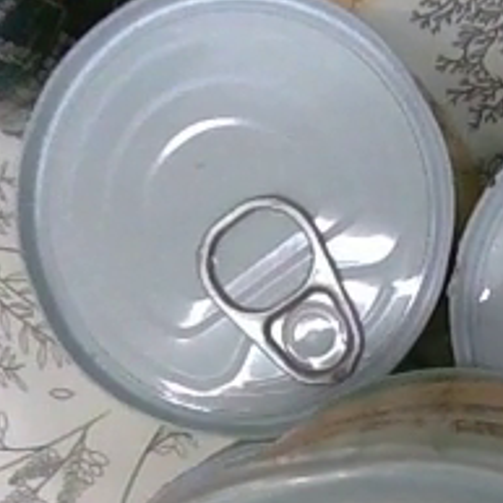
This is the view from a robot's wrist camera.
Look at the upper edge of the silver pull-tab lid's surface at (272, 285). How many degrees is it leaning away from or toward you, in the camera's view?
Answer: Toward by 3°
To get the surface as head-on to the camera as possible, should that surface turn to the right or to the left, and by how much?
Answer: Turn it right by 14°
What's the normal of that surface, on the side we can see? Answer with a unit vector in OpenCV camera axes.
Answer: [-0.27, 0.02, -0.96]
